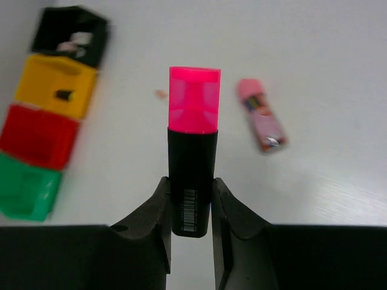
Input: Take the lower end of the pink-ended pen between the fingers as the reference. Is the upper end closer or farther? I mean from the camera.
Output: Closer.
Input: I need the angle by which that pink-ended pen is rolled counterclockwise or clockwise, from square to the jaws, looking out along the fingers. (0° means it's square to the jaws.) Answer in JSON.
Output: {"direction": "CW", "degrees": 4}
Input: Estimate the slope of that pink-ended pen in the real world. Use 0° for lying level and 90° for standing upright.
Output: 28 degrees.
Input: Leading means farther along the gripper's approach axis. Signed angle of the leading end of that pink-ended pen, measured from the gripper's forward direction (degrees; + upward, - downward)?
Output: 63
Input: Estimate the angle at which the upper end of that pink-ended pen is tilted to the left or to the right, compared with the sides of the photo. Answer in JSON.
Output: {"direction": "right", "degrees": 3}
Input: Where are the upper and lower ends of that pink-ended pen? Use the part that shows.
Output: 195,67 and 187,237
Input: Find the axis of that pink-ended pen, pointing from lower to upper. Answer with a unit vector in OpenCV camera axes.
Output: (0.05, -0.93, -0.36)
